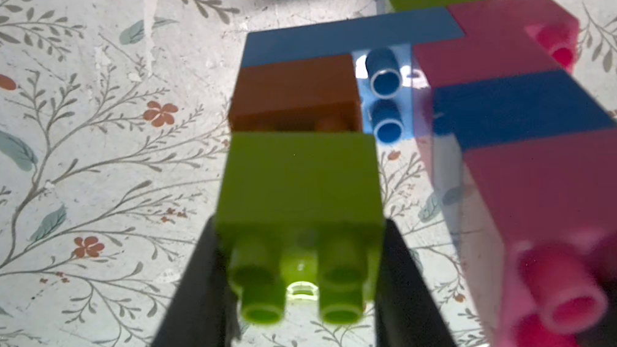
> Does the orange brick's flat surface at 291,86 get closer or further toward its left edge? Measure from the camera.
Further
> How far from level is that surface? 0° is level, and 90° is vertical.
86 degrees
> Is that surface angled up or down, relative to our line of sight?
Up
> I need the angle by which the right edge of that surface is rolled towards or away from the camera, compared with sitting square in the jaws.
Towards by 5 degrees
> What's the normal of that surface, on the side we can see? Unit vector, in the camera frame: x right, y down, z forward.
x=-0.12, y=-0.65, z=-0.75
